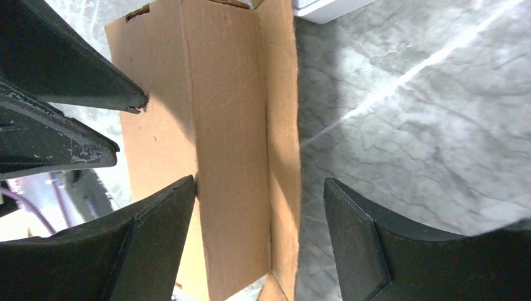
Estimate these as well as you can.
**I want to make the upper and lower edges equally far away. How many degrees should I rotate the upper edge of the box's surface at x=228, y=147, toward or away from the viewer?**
Turn it away from the viewer by 8 degrees.

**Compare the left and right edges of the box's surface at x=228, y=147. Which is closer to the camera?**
Left.

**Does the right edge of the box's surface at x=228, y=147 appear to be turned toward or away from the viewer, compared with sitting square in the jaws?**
Away.

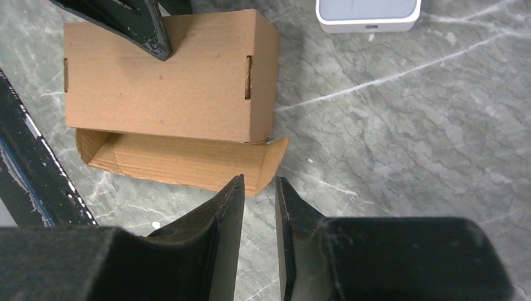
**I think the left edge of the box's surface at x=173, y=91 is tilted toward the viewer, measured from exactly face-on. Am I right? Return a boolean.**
False

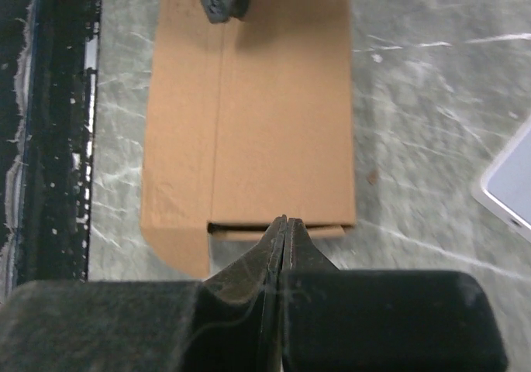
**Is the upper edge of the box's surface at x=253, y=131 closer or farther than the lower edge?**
Farther.

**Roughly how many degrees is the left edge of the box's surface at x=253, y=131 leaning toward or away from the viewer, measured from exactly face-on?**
Away by 5 degrees.

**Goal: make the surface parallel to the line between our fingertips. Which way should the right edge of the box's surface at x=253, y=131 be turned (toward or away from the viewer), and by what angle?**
Turn it toward the viewer by 3 degrees.

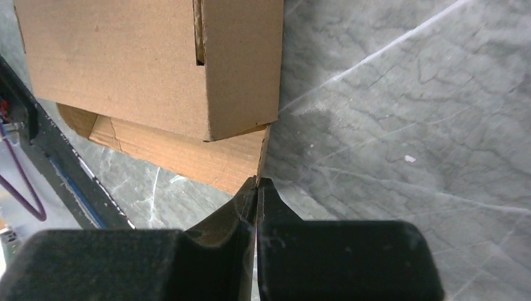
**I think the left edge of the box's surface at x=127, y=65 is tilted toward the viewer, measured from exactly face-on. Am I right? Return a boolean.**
False

